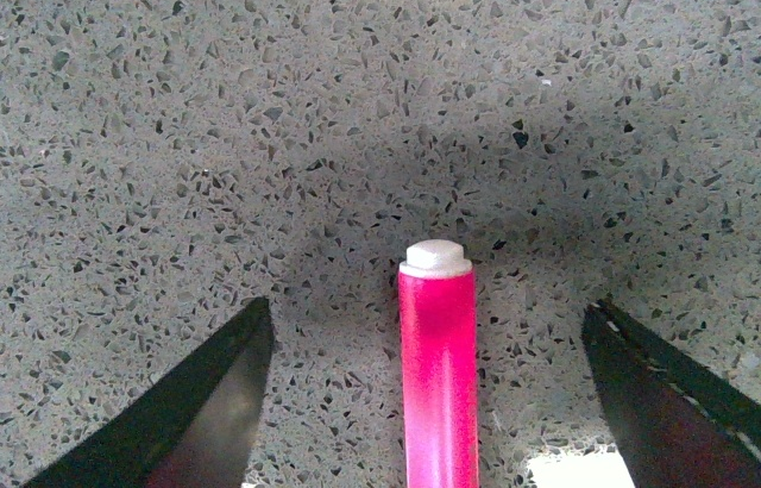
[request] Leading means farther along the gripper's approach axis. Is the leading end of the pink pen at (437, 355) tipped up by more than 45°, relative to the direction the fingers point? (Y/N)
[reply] Y
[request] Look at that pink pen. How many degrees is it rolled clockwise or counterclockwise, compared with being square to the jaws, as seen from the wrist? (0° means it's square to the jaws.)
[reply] counterclockwise by 4°
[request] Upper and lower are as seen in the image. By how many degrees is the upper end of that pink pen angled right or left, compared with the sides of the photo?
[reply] left by 2°
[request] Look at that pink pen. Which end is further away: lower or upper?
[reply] the lower end
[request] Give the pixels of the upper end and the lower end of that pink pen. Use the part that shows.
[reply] (433, 239) and (442, 487)
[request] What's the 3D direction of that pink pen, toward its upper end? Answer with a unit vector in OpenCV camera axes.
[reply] [-0.05, -0.98, -0.17]
